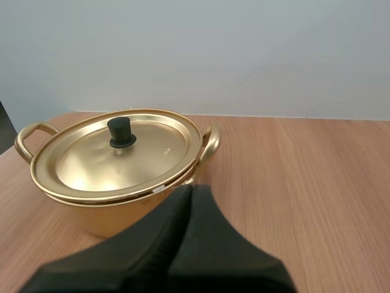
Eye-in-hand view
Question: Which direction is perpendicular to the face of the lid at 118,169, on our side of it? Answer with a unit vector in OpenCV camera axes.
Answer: (-0.05, -0.79, -0.60)

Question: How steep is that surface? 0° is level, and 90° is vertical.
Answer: 3 degrees.

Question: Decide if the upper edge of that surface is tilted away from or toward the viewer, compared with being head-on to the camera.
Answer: Away from the viewer.

